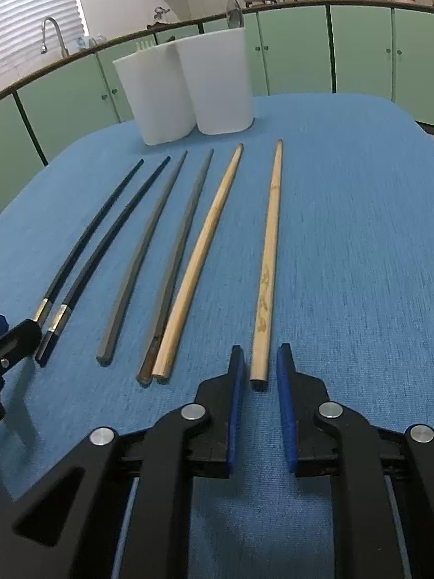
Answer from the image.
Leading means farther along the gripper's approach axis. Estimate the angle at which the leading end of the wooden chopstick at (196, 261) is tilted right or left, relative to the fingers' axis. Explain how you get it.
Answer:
Ends: upper (242, 144); lower (158, 381)
Axis, lower to upper (right, down, forward): (0.20, -0.77, 0.60)
Fingers: (0.14, -0.29, 0.95)
Result: 8 degrees right
